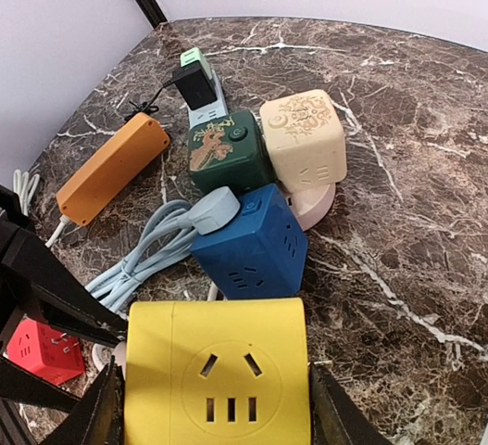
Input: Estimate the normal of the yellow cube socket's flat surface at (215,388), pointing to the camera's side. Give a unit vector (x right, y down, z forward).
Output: (-0.03, -0.46, -0.89)
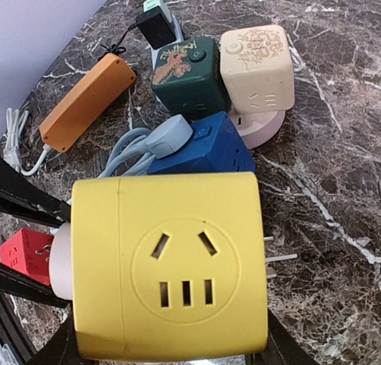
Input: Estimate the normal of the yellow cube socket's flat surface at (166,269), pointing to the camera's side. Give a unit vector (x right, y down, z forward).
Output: (0.07, -0.26, -0.96)
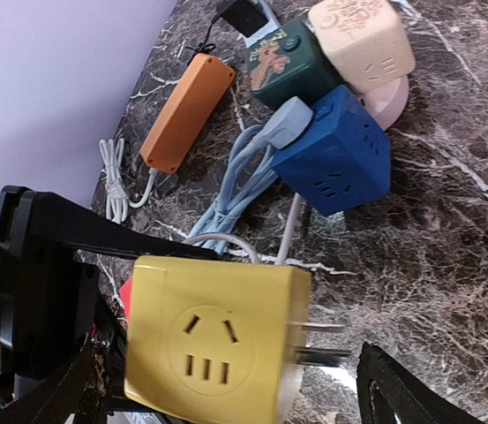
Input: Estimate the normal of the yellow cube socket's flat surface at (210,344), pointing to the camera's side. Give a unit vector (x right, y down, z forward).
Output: (-0.32, -0.24, -0.92)
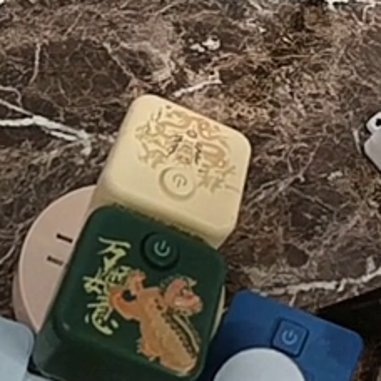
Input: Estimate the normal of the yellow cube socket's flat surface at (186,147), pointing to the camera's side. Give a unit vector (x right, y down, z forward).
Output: (0.35, -0.51, -0.79)
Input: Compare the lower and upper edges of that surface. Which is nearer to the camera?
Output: the lower edge
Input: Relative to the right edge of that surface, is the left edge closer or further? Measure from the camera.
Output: closer
